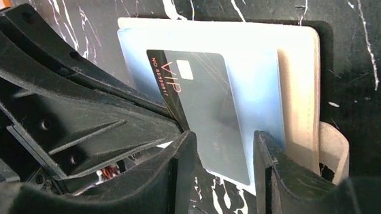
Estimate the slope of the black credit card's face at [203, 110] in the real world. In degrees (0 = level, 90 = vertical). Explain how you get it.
Normal (right, down, forward): [-0.67, 0.48, -0.56]
Up: [-0.78, 0.41, -0.48]
Result: 9°
